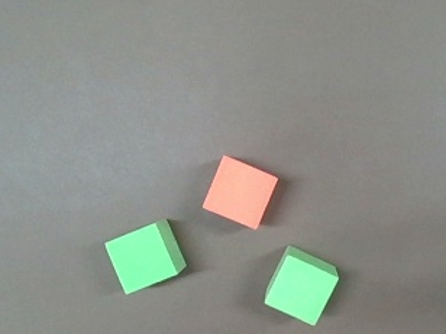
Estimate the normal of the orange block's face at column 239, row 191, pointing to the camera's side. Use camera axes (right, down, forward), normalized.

[-0.10, -0.02, -1.00]

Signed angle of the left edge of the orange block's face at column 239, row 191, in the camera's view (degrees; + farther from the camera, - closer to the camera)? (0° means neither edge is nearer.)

4

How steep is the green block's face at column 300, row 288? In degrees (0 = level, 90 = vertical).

1°

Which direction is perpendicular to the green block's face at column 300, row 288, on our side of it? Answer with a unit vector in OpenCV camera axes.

[-0.10, -0.01, -0.99]

